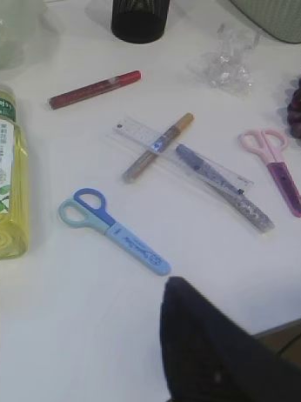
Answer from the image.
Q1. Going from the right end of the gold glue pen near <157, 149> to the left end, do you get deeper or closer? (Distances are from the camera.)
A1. Closer

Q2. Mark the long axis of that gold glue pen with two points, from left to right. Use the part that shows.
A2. <124, 181> and <192, 114>

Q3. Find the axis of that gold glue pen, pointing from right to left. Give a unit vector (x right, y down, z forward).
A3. (-0.57, 0.62, -0.55)

